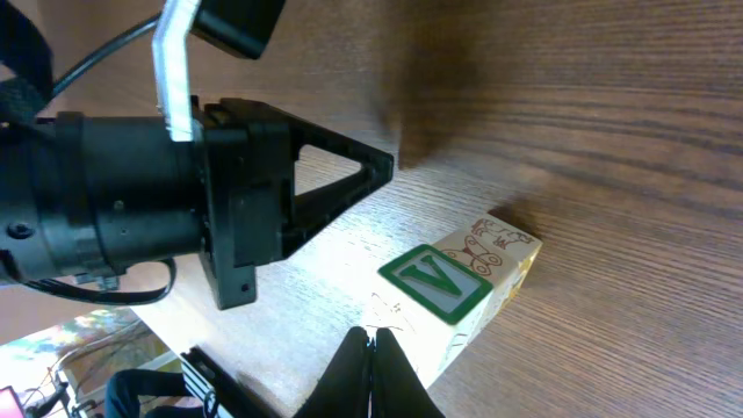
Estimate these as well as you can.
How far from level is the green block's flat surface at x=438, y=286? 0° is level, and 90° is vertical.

89°

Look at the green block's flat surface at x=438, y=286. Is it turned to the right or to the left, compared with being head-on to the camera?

Right

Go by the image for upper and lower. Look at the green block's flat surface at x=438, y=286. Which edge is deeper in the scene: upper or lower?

Upper

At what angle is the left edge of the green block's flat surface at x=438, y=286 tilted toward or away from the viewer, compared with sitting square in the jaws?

11° toward

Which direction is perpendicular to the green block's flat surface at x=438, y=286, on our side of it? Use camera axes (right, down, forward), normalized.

(0.20, -0.84, -0.50)

